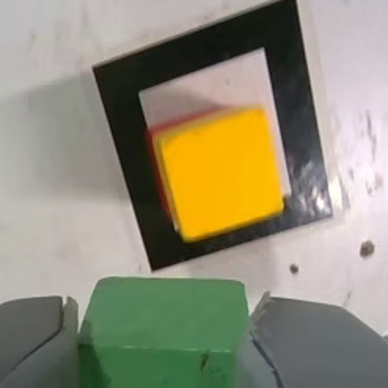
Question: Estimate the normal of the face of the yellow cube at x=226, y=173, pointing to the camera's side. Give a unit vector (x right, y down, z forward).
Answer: x=0.08, y=0.09, z=-0.99

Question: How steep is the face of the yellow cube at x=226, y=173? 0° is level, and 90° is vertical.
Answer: 4 degrees.

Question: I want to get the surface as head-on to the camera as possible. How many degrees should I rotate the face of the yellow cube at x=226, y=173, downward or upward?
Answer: Turn it upward by 4 degrees.

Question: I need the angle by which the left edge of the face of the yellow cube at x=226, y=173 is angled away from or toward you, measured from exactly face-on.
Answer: Toward me by 7 degrees.

